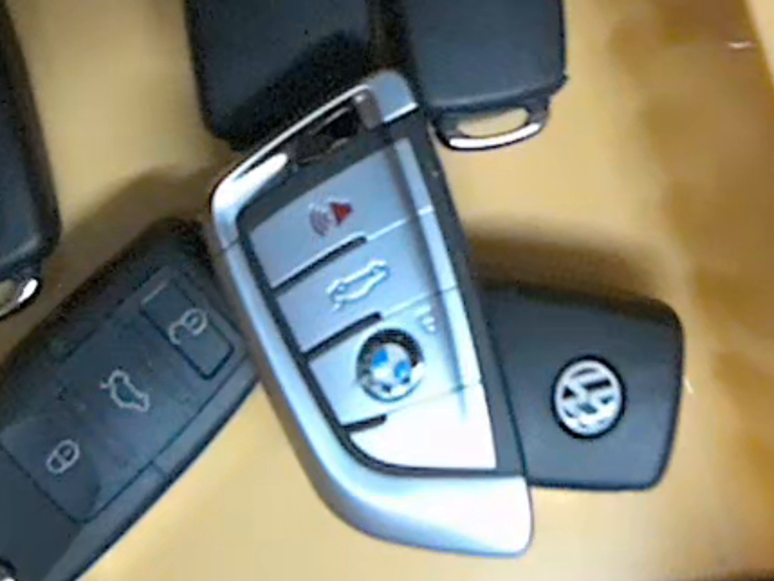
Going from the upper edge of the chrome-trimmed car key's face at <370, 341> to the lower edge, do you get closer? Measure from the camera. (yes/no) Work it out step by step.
Normal (right, down, forward): [0.01, 0.15, -0.99]
Result: no
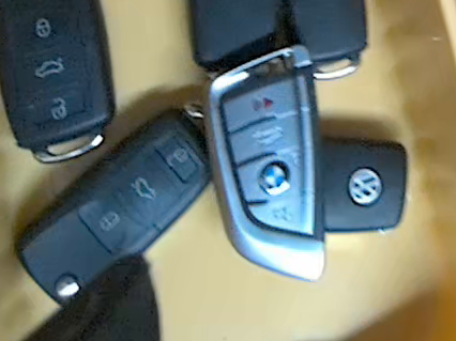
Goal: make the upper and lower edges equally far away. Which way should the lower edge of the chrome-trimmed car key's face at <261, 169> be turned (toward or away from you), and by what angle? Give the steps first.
Normal (right, down, forward): [0.01, 0.07, -1.00]
Result: turn it toward me by 4°
